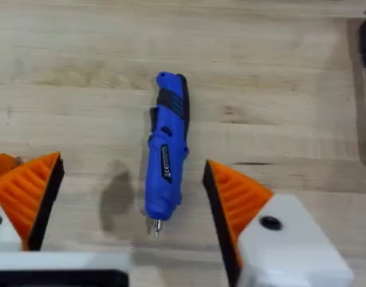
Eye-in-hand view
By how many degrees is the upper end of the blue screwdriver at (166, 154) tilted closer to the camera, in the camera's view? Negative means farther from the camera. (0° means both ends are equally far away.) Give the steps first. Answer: Ends: upper (174, 72); lower (158, 238)
Axis, lower to upper (right, down, forward): [0.08, -0.96, 0.26]
Result: -14
